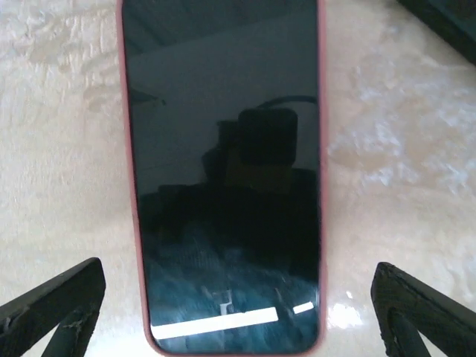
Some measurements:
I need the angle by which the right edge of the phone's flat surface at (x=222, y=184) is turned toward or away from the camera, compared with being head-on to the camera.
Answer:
6° toward.
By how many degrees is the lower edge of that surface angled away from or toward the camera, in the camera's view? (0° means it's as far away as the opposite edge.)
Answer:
9° away.
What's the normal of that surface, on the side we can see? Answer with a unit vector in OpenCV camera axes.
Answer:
x=-0.05, y=0.14, z=-0.99
